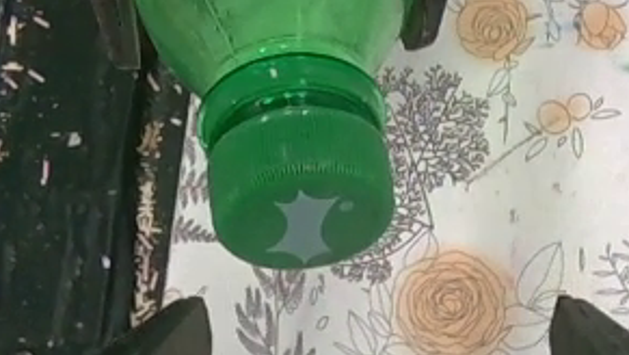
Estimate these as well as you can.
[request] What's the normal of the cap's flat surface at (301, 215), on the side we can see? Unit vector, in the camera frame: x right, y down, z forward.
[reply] [0.12, 0.68, -0.72]
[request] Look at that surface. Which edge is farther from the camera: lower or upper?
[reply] lower
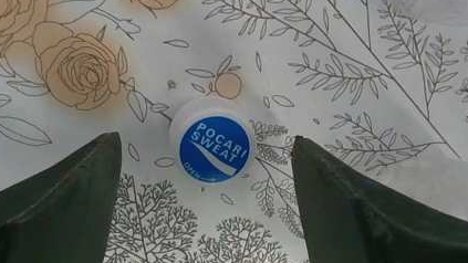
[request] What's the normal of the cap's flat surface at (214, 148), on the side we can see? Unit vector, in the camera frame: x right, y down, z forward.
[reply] [0.17, 0.30, -0.94]
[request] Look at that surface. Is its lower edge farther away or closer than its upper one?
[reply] farther away
